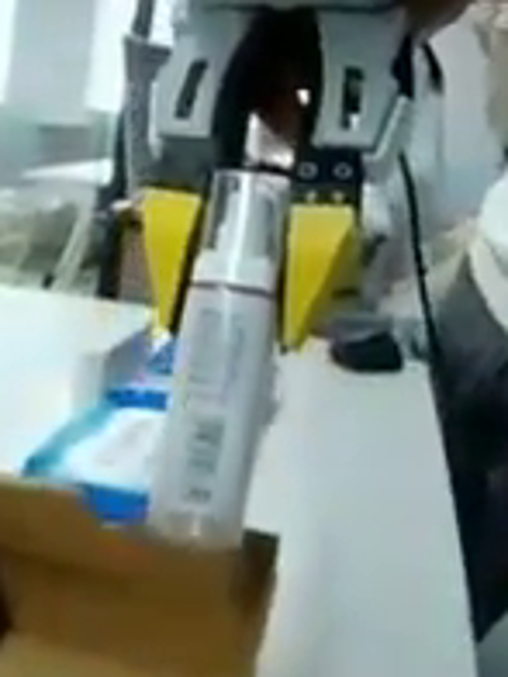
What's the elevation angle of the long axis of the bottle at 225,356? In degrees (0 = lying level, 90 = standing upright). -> 62 degrees
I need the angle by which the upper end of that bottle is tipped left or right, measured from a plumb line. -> right by 2 degrees
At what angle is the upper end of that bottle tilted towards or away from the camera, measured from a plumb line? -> away by 27 degrees
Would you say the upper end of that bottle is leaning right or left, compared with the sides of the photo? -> right
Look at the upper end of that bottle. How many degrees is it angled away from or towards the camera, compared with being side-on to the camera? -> away by 9 degrees
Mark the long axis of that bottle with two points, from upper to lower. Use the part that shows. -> 259,170 and 190,542
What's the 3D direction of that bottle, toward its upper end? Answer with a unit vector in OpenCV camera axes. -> [0.18, -0.97, 0.18]
